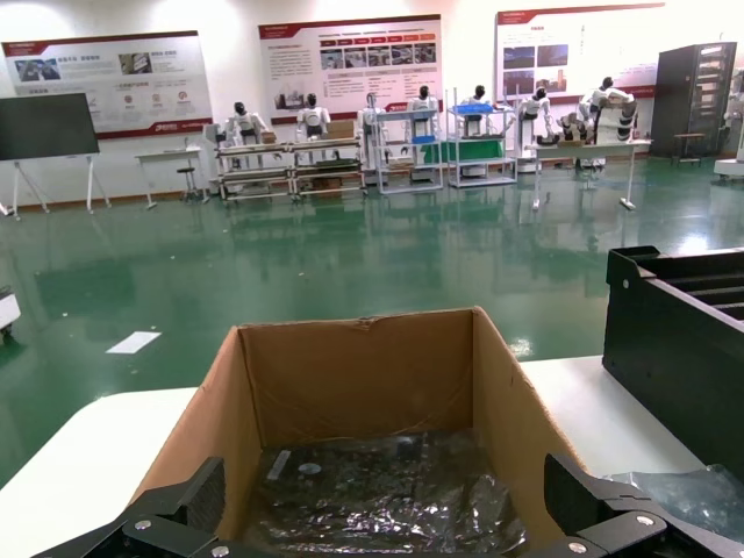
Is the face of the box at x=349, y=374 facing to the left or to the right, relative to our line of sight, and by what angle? left by 3 degrees
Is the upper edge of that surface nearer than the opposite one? yes
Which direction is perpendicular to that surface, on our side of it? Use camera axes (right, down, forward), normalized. [0.00, 0.30, -0.95]
